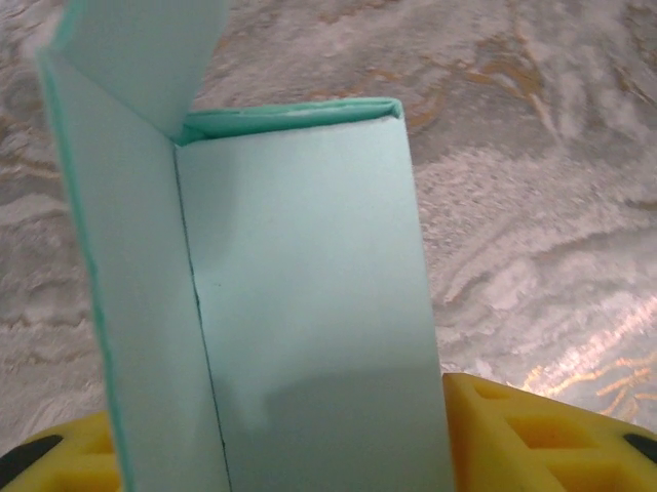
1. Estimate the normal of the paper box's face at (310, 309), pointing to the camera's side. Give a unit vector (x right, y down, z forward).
(0.02, 0.08, -1.00)
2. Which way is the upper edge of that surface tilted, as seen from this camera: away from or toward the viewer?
toward the viewer
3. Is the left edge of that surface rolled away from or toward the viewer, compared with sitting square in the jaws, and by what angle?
toward the viewer by 3 degrees
